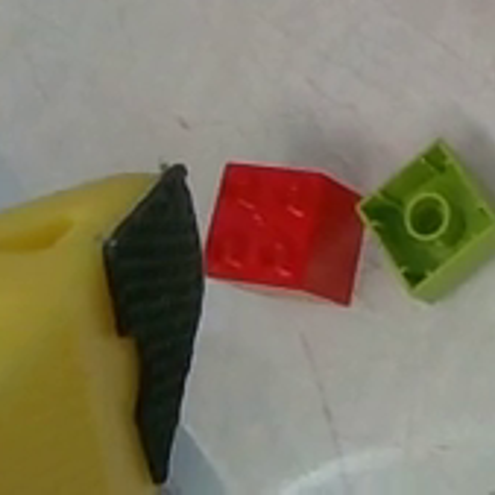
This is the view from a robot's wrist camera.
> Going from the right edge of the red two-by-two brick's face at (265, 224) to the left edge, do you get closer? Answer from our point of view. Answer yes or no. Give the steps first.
Normal (right, down, forward): (-0.38, -0.16, -0.91)
Result: no
